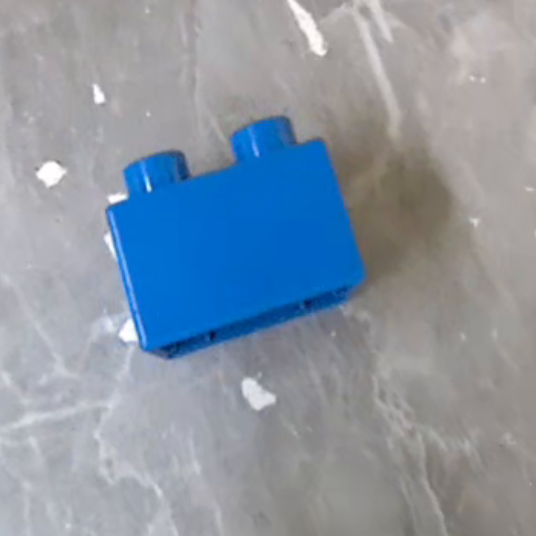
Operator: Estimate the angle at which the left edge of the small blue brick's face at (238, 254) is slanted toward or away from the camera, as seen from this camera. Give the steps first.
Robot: Normal (right, down, forward): (0.09, -0.08, -0.99)
Result: toward by 4°
